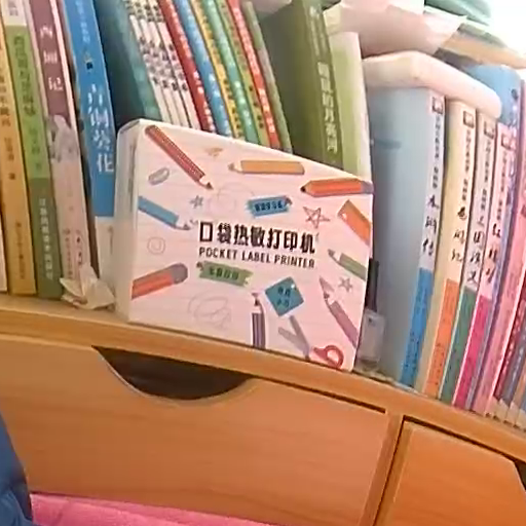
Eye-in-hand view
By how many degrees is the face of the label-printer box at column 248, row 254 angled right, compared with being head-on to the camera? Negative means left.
19
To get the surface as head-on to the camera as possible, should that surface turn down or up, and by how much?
turn it up by 1 degree
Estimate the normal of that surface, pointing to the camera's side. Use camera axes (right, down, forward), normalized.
[0.35, 0.02, -0.94]
